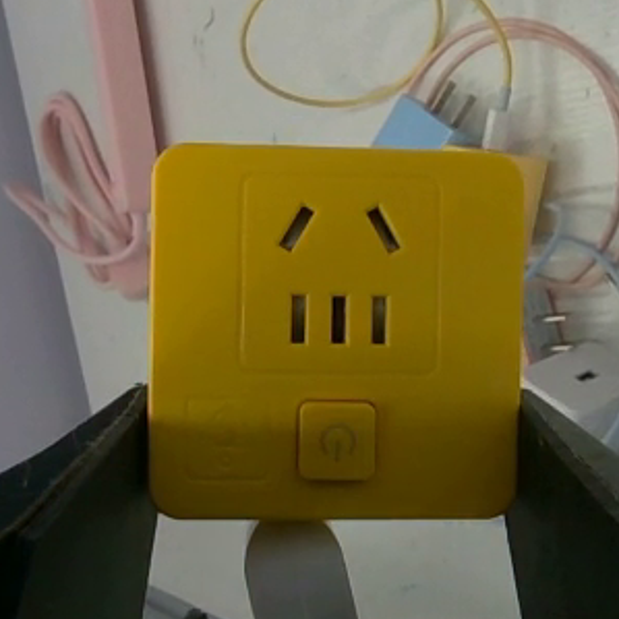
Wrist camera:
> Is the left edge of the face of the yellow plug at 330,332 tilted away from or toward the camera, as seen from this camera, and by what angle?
3° toward
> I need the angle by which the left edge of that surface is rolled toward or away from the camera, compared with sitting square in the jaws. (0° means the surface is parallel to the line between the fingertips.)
4° toward
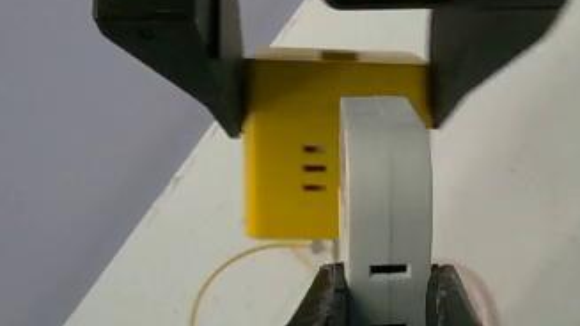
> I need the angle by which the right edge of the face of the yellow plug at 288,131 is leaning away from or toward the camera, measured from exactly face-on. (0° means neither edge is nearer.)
2° toward
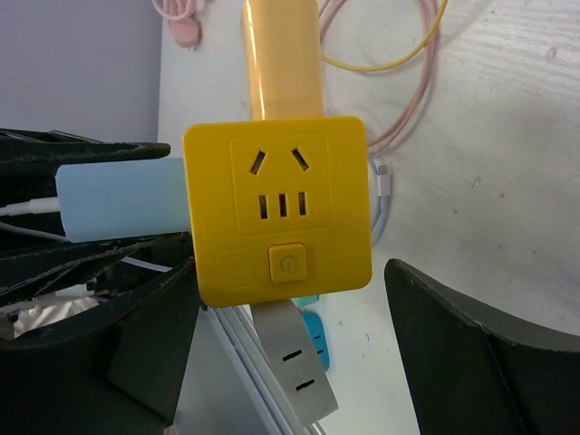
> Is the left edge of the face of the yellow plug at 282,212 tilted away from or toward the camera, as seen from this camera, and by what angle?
6° toward
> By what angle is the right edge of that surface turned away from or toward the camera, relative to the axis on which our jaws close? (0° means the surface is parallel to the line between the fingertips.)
8° away
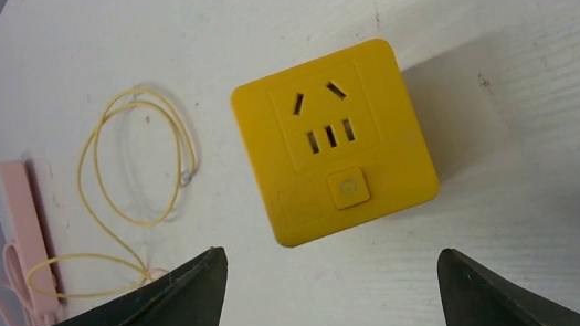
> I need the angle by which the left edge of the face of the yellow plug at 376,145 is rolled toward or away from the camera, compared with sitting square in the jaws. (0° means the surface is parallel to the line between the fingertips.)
2° away
